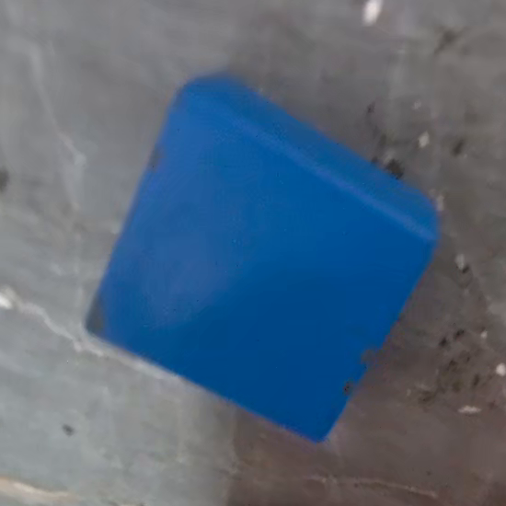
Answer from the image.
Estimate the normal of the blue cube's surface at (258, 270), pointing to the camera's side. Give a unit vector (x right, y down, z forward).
[-0.22, 0.34, -0.92]
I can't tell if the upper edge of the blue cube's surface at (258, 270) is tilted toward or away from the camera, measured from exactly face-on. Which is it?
toward
